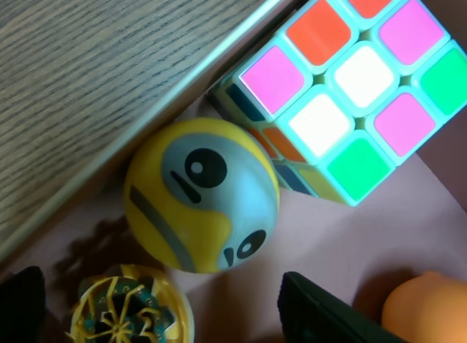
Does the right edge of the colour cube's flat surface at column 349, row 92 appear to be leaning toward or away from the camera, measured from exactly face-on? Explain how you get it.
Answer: Normal (right, down, forward): [0.23, 0.06, -0.97]
Result: away from the camera
